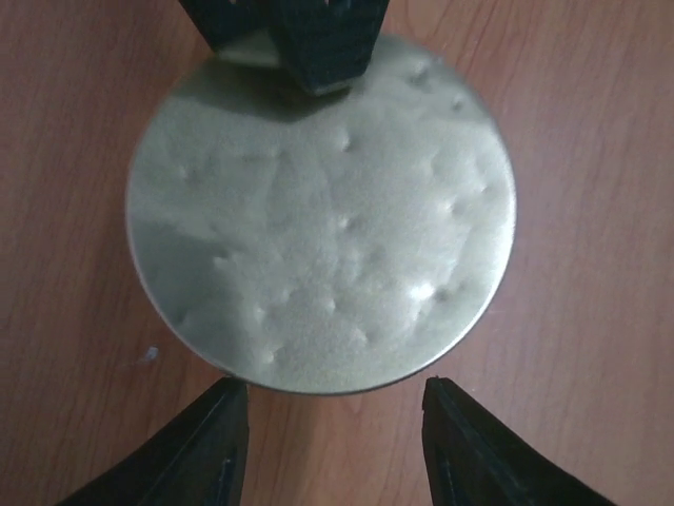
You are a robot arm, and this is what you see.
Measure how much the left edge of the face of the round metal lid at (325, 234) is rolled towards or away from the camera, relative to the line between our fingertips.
towards by 1 deg

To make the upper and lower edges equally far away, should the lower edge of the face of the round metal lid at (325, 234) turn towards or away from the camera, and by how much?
turn it away from the camera by 10 deg

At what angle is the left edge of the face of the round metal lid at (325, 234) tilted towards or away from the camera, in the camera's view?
0 deg

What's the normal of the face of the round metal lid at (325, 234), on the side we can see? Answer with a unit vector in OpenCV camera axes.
(0.03, -0.13, -0.99)

